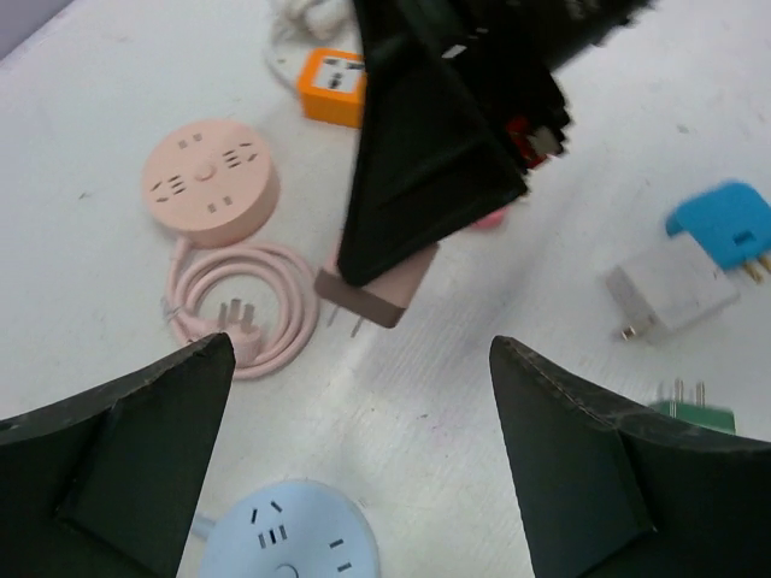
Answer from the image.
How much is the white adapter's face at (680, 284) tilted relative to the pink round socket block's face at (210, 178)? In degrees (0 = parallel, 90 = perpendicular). 1 degree.
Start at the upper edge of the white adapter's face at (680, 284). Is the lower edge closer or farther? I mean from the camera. Closer.
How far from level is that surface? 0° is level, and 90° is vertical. 1 degree.
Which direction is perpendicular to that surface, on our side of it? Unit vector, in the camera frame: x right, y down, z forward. (-0.04, -0.35, -0.94)
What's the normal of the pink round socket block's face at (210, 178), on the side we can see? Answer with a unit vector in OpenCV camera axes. (-0.03, -0.35, -0.93)
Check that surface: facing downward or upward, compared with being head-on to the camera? Up.
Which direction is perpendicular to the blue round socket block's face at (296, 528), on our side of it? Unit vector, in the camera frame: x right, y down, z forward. (-0.04, -0.37, -0.93)
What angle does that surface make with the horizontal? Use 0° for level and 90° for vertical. 0 degrees.
